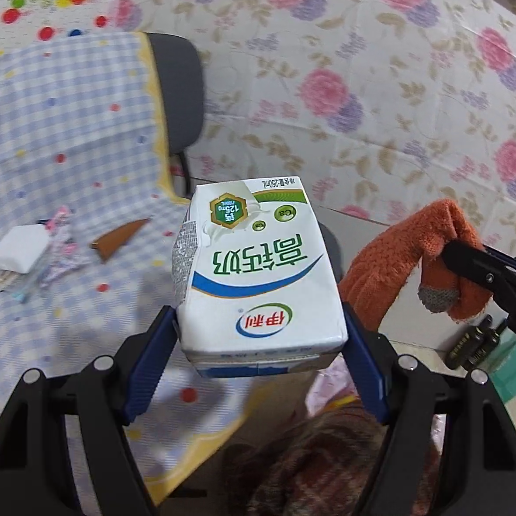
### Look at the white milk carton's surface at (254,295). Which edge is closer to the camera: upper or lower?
Lower

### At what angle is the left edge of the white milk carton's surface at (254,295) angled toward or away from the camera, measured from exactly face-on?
Away by 7 degrees

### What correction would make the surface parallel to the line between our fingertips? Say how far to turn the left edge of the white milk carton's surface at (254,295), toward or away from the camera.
Turn it toward the camera by 6 degrees

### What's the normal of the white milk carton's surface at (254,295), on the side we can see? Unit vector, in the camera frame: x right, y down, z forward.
[-0.09, -0.67, -0.73]

